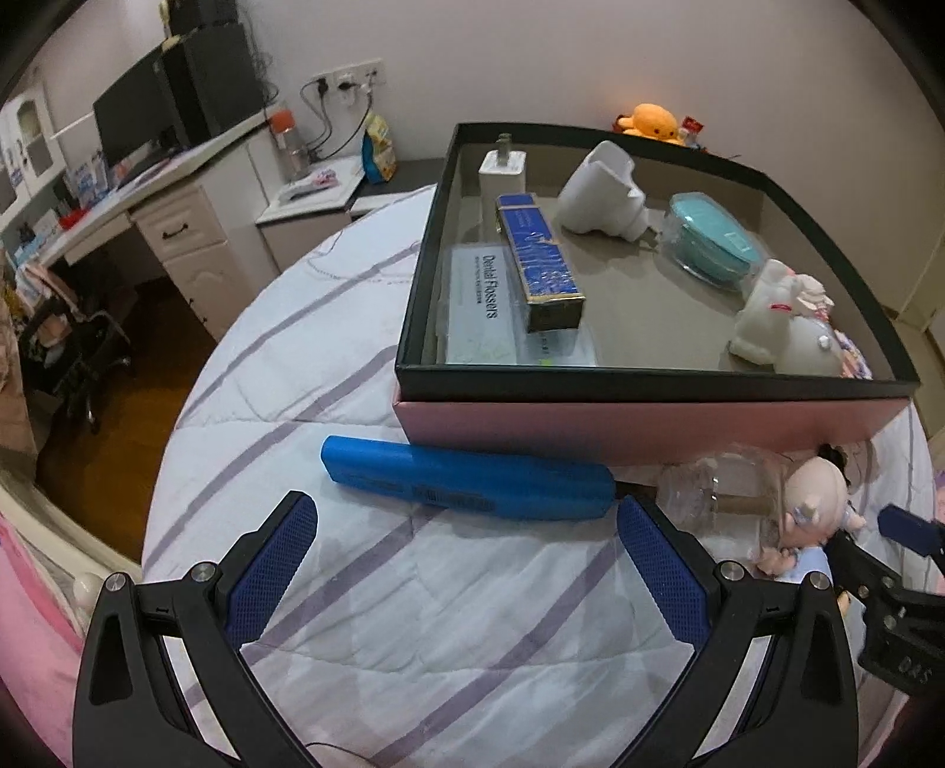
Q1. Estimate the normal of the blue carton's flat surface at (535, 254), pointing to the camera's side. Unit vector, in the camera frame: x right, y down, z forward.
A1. x=-0.08, y=-0.55, z=-0.83

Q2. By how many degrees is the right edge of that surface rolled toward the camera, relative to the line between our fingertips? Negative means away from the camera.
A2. 6

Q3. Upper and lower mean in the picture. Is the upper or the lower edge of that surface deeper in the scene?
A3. upper

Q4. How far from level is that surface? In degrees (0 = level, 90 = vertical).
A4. 2°

